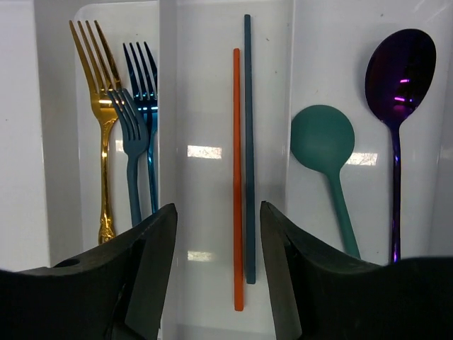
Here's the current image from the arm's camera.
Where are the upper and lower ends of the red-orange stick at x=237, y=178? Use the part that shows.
x=235, y=48 and x=239, y=311

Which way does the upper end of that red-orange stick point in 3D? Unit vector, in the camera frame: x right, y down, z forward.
x=-0.02, y=-1.00, z=-0.09

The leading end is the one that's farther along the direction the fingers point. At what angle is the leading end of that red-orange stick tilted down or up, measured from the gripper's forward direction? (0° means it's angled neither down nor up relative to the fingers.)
45 degrees up

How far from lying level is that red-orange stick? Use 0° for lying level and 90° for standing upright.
2 degrees

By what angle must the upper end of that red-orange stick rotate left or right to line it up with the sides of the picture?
turn it 1 degree right

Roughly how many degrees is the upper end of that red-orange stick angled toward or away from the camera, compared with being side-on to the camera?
8 degrees toward

